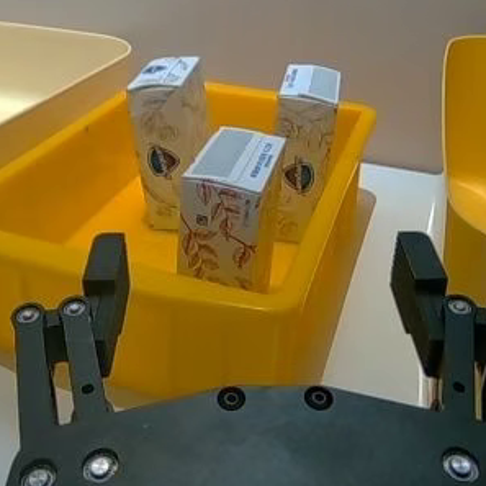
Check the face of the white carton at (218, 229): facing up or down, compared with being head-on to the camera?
down
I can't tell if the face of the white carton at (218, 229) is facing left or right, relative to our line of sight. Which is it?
left
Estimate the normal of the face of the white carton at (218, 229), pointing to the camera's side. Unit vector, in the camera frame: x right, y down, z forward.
[-0.29, 0.52, -0.80]
